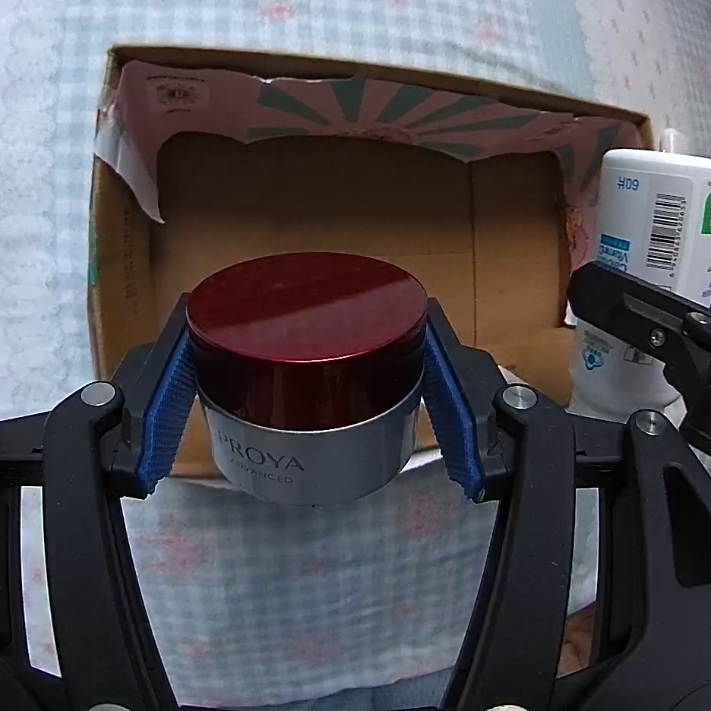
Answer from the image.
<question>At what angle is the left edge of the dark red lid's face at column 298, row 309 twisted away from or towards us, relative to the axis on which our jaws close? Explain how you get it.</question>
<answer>Normal (right, down, forward): (0.02, -0.80, -0.60)
Line between the fingertips: (0.99, -0.02, 0.11)
Result: away from us by 2 degrees</answer>
